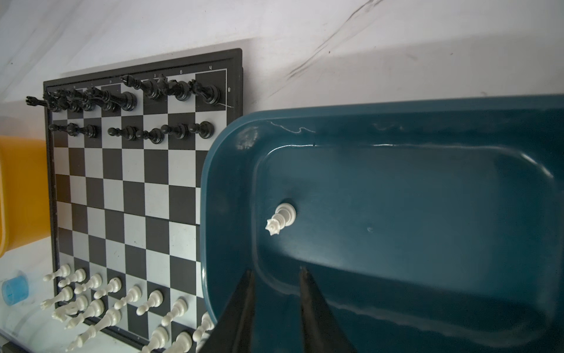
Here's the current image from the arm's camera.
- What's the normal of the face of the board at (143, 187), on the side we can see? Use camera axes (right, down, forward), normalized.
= (-0.29, 0.09, -0.95)
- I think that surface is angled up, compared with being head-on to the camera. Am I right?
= No.
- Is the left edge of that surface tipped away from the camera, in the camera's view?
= Yes.
